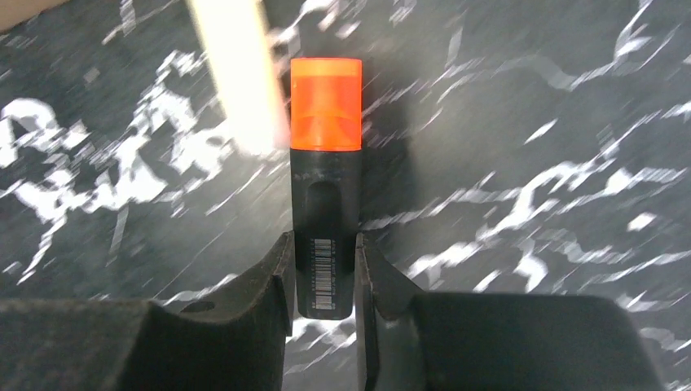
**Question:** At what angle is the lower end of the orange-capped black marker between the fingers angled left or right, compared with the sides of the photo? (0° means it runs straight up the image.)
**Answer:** 0 degrees

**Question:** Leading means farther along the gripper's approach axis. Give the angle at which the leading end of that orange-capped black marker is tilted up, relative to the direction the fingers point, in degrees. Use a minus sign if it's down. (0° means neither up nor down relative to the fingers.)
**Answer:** 54

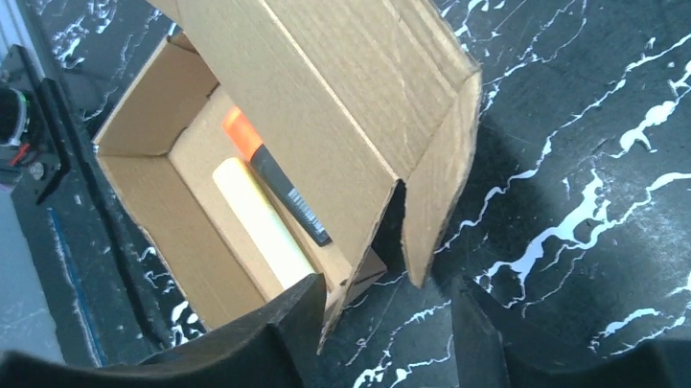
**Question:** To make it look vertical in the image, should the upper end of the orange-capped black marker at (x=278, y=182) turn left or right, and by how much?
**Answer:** Turn it 38 degrees right

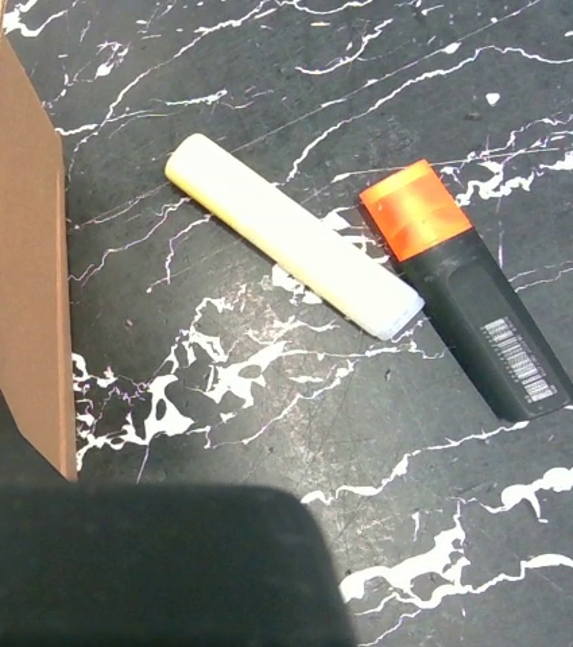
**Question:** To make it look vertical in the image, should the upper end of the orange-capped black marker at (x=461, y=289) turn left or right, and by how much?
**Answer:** Turn it 32 degrees right

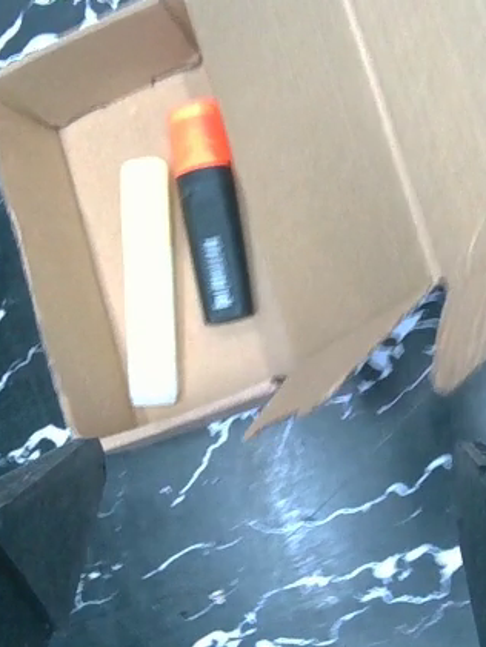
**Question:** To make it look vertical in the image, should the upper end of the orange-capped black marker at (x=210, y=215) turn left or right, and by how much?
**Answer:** Turn it 10 degrees right

